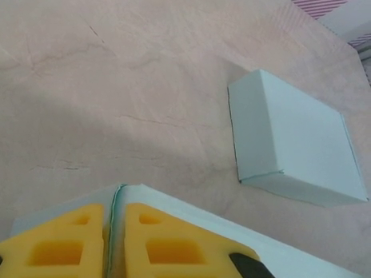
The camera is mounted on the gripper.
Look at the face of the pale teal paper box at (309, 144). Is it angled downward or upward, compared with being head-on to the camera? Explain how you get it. Normal (right, down, forward): (0.69, -0.27, -0.67)
Result: Up
